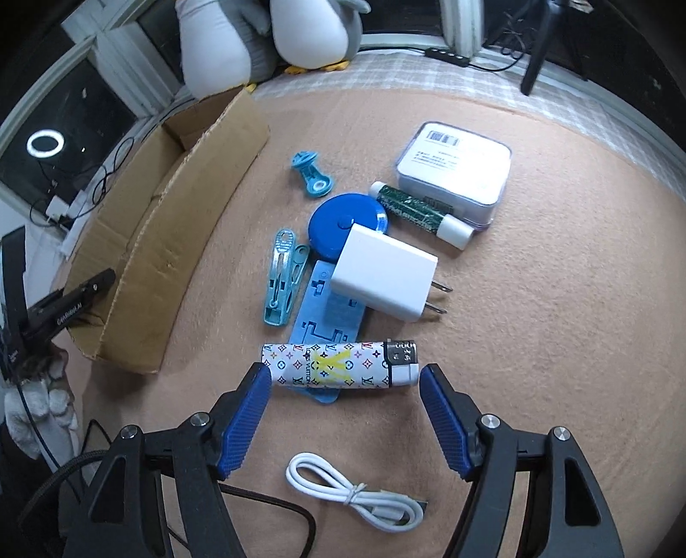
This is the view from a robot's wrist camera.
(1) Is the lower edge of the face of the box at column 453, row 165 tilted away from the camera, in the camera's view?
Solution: No
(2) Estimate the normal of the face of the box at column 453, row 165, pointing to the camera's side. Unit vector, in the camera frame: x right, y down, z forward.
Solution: [-0.23, -0.38, -0.90]
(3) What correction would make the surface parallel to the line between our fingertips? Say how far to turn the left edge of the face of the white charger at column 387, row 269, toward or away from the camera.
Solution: Turn it 4° away from the camera
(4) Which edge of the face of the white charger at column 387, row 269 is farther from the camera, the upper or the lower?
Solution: The upper edge
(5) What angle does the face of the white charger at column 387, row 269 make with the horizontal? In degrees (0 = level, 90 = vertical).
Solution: 21°
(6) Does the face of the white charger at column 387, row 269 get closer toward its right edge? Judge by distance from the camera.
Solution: No
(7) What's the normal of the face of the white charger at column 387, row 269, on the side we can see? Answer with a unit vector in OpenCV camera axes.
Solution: [0.07, -0.19, -0.98]
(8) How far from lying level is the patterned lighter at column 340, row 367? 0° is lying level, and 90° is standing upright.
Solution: 3°
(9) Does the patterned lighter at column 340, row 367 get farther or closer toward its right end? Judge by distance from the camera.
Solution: Closer
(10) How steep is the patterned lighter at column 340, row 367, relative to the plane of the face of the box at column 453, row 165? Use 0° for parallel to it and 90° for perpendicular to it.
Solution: 4°
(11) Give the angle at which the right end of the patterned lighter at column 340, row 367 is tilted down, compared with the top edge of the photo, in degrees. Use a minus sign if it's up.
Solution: -2
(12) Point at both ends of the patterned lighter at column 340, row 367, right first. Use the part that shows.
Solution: column 418, row 362 and column 261, row 367
